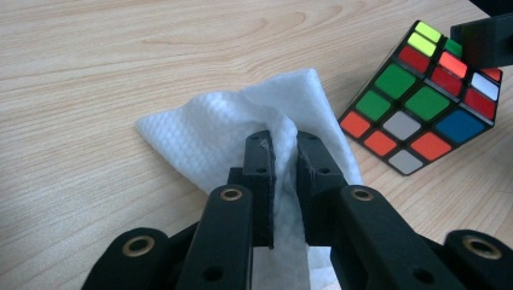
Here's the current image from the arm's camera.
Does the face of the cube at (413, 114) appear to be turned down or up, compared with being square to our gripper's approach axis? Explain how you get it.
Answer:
Normal (right, down, forward): (-0.58, 0.59, -0.56)
Fingers: (0.00, -0.30, 0.95)
Result: Down.
